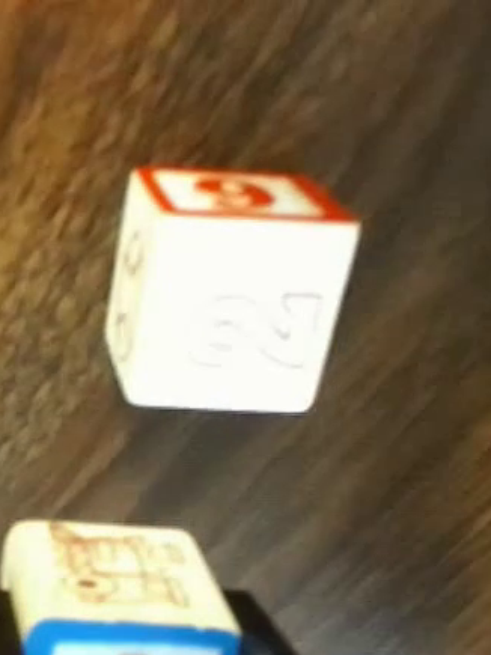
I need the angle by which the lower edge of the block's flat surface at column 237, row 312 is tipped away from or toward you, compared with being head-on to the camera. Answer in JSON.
{"direction": "away", "degrees": 20}

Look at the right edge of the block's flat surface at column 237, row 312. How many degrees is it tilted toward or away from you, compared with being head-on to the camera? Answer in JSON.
{"direction": "away", "degrees": 15}

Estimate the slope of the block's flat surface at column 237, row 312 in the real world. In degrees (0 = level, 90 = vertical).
1°.

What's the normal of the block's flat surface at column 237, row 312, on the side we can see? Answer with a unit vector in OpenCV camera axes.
x=0.26, y=0.35, z=-0.90

